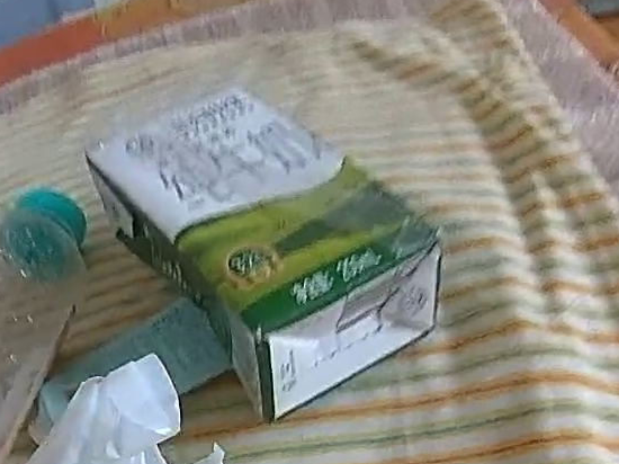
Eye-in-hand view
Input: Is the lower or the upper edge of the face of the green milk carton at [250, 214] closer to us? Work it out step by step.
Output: Normal (right, down, forward): [-0.03, -0.76, -0.65]
Result: the lower edge
